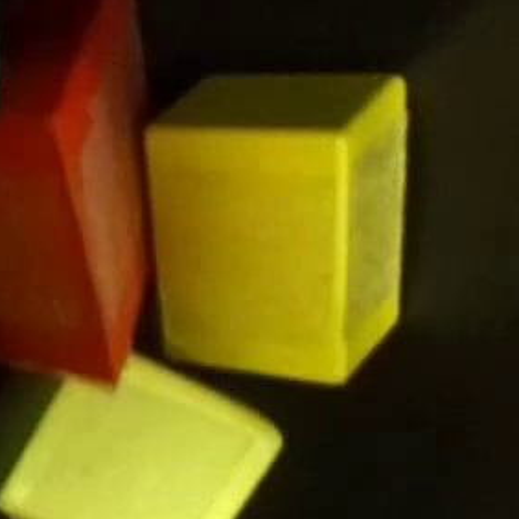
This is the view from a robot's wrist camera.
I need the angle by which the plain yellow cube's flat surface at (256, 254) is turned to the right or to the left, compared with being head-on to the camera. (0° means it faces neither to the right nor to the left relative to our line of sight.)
20 degrees to the left
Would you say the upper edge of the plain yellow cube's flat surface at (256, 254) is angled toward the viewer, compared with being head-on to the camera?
yep
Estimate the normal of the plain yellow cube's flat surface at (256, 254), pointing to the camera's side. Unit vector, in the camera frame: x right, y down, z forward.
x=-0.31, y=0.42, z=-0.85
